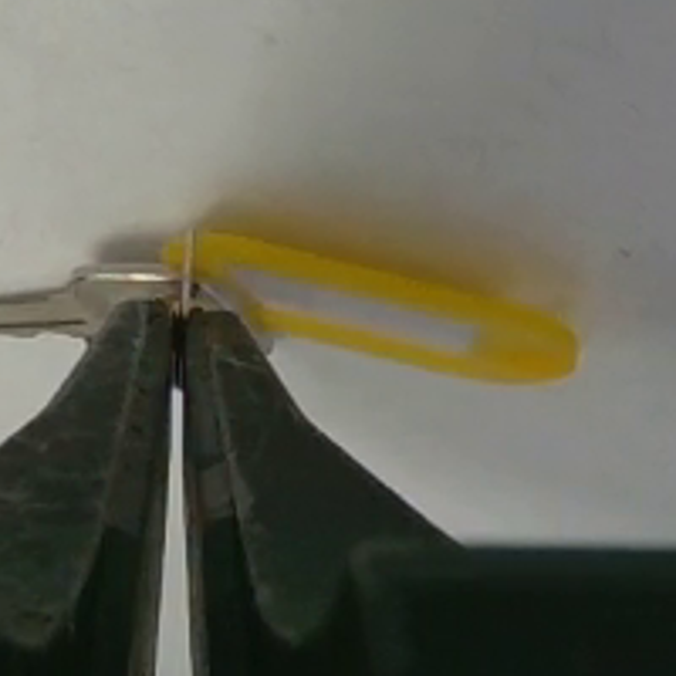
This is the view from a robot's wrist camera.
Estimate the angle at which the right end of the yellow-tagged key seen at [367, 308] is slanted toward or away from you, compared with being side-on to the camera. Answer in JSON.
{"direction": "away", "degrees": 5}
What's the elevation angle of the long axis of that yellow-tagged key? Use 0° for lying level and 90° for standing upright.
1°
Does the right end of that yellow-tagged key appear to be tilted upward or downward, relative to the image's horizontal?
down
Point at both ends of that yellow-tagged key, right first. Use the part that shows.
[575, 365] and [167, 252]
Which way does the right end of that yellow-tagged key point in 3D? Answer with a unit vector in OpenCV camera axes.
(0.96, 0.26, 0.07)
